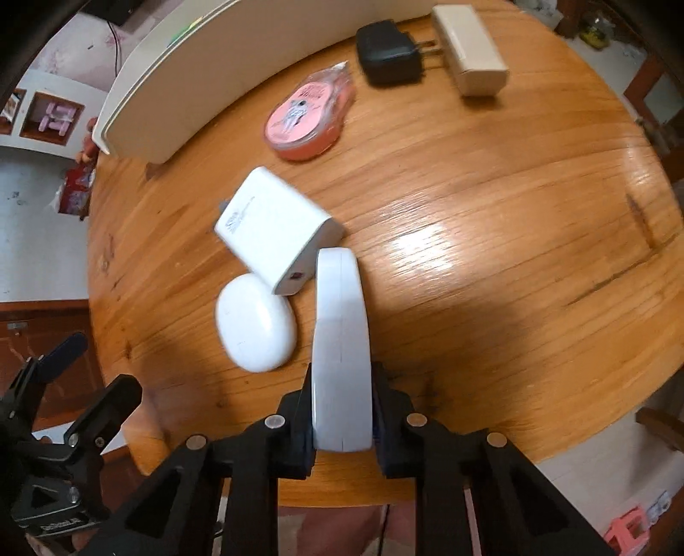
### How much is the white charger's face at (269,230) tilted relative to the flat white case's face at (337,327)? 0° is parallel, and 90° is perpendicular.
35°.

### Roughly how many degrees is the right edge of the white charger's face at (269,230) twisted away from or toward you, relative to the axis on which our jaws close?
Toward by 18°.

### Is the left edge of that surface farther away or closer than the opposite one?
Farther away.

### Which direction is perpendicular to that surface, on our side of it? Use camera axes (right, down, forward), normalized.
x=-0.32, y=-0.06, z=-0.95

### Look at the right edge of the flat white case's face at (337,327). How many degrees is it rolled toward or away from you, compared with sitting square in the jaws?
Toward by 1°.

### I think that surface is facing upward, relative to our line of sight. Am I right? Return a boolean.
True

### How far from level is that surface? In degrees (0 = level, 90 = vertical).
36°.

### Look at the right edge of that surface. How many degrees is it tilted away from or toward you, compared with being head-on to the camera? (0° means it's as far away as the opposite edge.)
Toward by 3°.

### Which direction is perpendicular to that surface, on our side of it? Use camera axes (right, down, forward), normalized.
x=-0.02, y=-0.58, z=-0.81

